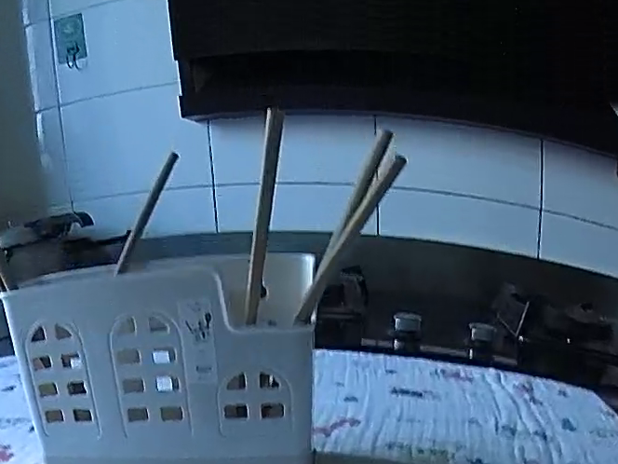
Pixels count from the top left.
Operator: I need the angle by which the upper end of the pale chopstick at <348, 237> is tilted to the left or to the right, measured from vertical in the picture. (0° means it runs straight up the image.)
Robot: to the right by 32°
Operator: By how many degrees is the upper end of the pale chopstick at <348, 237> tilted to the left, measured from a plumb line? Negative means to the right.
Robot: -29
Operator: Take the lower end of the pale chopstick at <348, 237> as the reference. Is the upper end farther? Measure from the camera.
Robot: no
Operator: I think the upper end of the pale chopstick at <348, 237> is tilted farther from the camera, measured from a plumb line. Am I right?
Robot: no
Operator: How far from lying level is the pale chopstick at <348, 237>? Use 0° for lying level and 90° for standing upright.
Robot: 52°
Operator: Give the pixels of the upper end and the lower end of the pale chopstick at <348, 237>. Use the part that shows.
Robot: <400, 155> and <295, 322>
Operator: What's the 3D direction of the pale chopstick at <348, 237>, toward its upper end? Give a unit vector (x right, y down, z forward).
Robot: x=0.41, y=-0.77, z=-0.48
